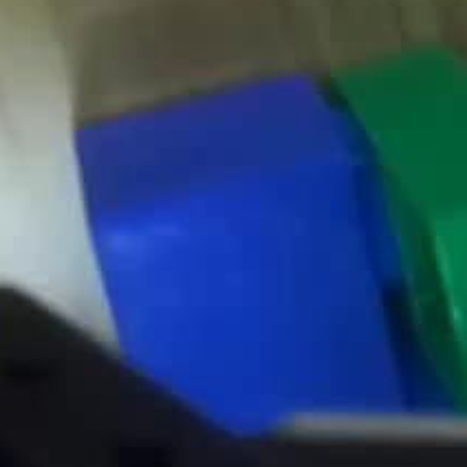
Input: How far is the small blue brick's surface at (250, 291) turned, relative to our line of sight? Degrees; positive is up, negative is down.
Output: -24
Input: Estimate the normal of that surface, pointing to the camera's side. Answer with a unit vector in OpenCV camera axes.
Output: (0.11, 0.37, -0.92)
